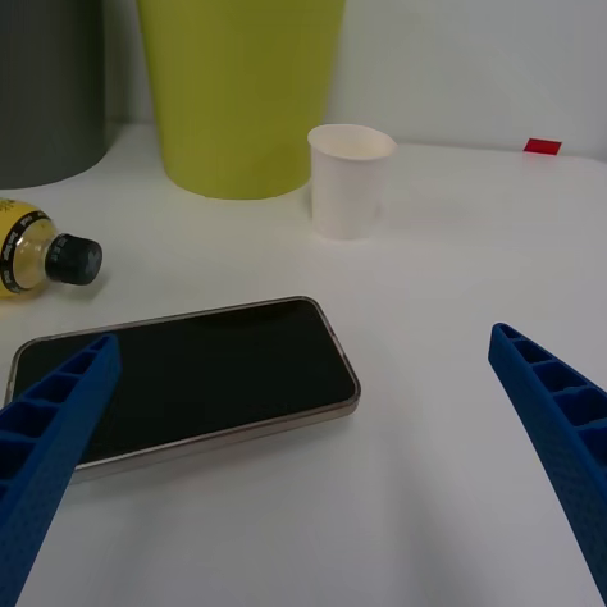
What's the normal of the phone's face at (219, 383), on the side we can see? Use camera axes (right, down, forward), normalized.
[0.09, -0.74, -0.67]
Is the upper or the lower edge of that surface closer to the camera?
Lower
